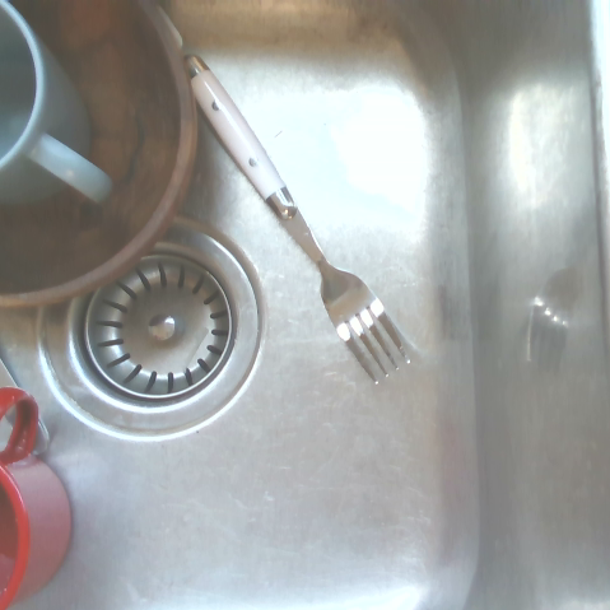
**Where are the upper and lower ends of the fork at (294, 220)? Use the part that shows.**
(184, 58) and (396, 371)

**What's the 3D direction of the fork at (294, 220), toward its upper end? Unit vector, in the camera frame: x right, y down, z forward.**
(-0.56, -0.83, -0.01)

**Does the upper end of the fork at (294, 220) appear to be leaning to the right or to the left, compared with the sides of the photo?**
to the left

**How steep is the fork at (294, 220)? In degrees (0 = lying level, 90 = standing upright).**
5 degrees

